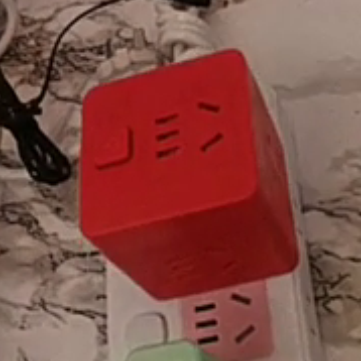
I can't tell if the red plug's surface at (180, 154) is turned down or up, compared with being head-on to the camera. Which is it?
up

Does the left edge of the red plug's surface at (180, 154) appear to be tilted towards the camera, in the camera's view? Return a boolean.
false

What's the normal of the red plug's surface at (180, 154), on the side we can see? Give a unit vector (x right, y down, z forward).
x=-0.34, y=-0.48, z=-0.81

